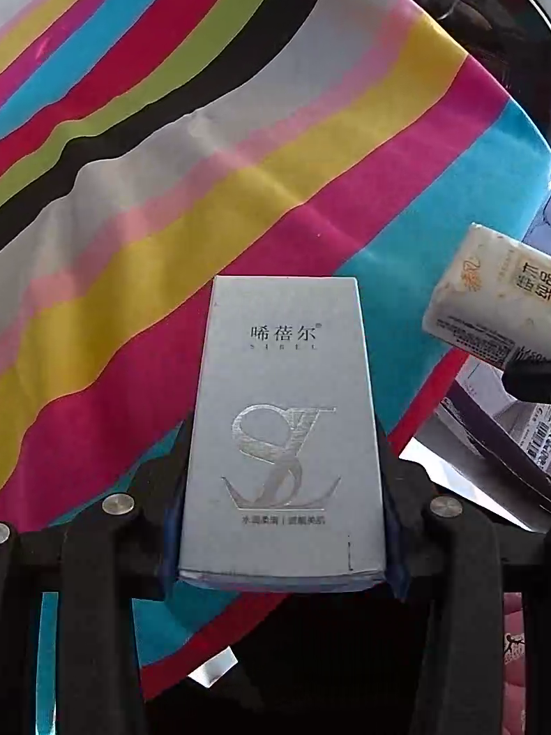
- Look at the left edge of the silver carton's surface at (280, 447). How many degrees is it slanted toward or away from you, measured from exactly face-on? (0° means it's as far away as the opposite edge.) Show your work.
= Normal (right, down, forward): x=-0.05, y=-0.53, z=-0.84
Result: Away by 2°.
